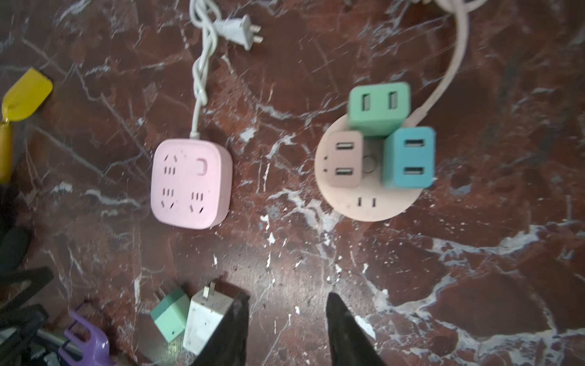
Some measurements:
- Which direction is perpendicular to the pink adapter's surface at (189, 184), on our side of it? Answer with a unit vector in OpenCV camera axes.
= [-0.23, -0.01, -0.97]
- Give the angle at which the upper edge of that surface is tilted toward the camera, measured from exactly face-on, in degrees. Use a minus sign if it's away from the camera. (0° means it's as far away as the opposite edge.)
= 0
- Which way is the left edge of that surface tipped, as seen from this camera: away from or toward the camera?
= away
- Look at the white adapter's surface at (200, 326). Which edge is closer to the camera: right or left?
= right
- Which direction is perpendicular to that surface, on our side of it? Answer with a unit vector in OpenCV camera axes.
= [-0.26, -0.01, -0.97]
